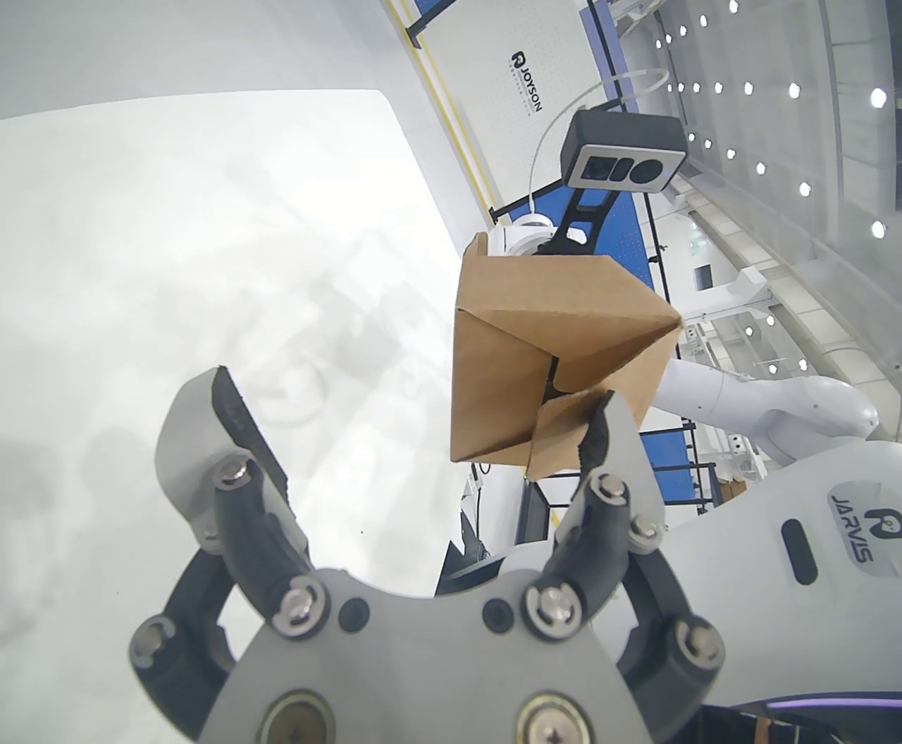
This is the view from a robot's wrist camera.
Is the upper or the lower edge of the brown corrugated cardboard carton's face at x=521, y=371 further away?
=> Lower
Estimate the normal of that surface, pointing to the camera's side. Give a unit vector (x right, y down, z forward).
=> x=-0.11, y=0.61, z=-0.79
